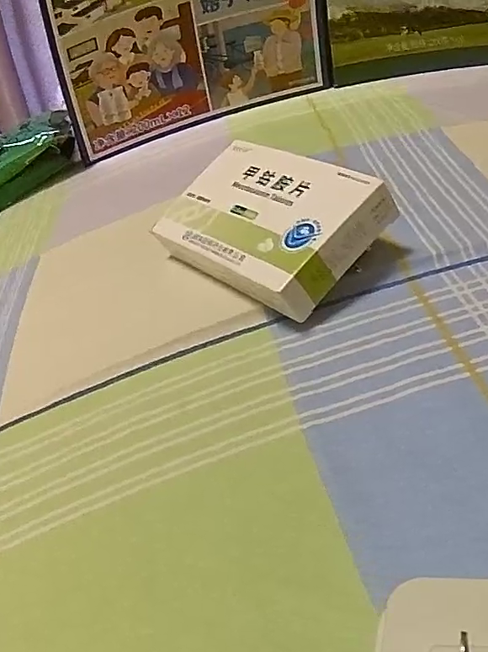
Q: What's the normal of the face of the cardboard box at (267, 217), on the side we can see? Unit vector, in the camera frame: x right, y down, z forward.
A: (-0.51, -0.53, -0.68)
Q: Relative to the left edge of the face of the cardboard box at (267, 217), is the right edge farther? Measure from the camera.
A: No
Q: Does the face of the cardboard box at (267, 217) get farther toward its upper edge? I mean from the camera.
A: Yes
